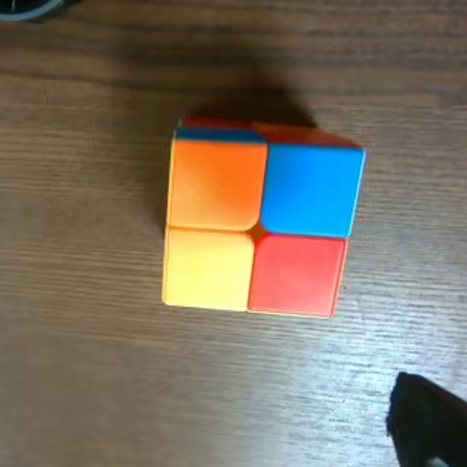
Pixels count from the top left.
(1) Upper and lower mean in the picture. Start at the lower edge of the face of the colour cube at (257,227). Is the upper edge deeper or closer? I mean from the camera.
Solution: Closer.
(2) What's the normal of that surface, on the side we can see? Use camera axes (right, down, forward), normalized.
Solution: (0.08, 0.31, -0.95)
